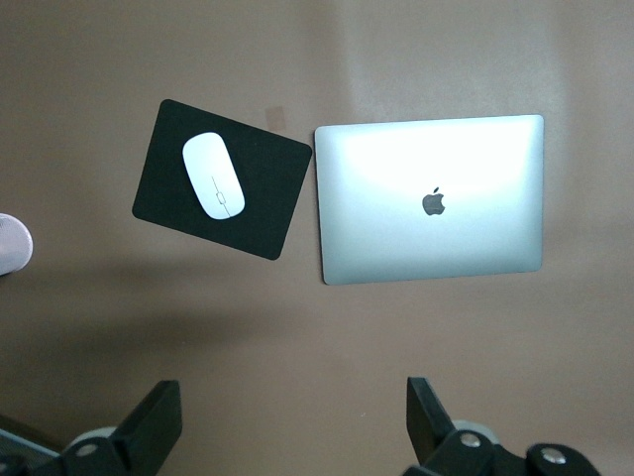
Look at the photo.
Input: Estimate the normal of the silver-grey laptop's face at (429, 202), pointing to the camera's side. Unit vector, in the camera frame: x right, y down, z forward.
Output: [0.01, 0.13, -0.99]
